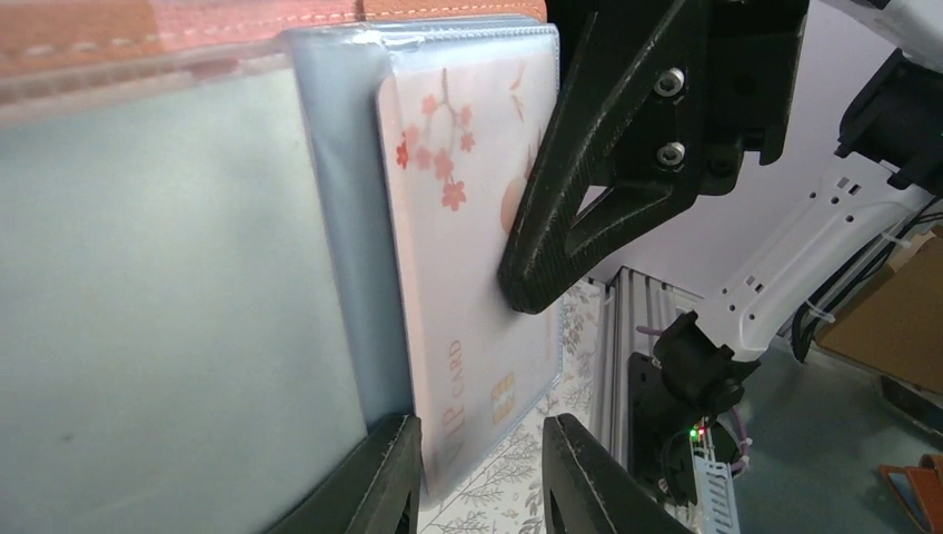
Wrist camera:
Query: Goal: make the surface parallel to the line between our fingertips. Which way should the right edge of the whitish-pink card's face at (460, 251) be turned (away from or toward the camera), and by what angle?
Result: turn it toward the camera by 53°
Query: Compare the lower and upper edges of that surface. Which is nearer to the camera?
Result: the upper edge
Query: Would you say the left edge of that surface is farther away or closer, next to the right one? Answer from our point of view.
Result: closer
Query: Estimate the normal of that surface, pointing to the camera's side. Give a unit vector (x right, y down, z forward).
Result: [0.79, 0.21, -0.57]
